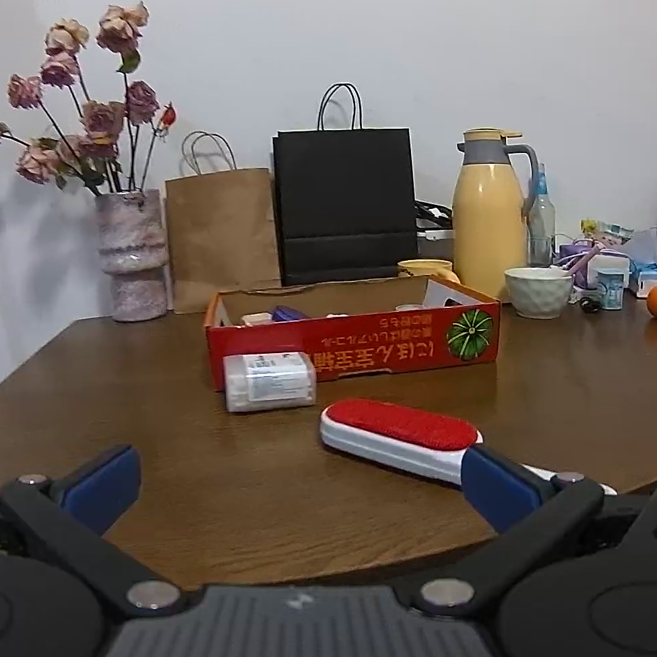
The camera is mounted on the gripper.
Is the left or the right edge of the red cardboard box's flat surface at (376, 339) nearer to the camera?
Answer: the left edge
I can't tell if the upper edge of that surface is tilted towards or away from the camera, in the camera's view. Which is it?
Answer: towards the camera
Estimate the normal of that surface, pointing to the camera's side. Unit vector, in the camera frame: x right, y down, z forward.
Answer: [0.17, 0.28, -0.94]
